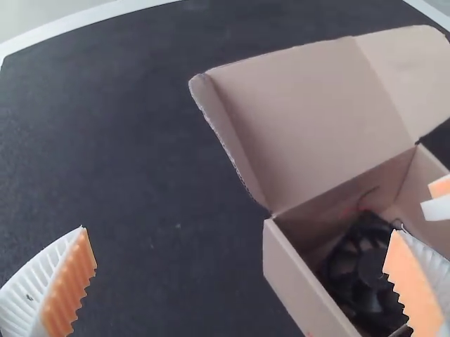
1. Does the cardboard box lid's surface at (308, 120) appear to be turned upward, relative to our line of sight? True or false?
True
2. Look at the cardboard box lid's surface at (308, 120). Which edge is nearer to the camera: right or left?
Left
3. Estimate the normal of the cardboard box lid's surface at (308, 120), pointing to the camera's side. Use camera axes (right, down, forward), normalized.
(0.21, -0.31, -0.93)
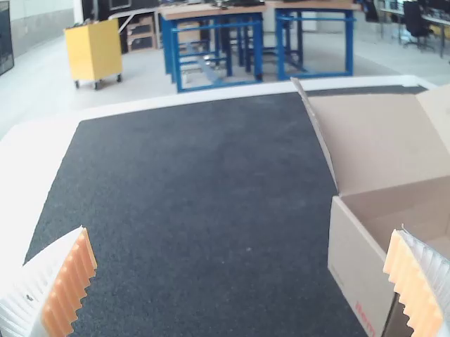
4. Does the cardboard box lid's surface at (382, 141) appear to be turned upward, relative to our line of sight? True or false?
True
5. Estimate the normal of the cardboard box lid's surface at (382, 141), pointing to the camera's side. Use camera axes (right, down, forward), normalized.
(0.04, -0.56, -0.83)
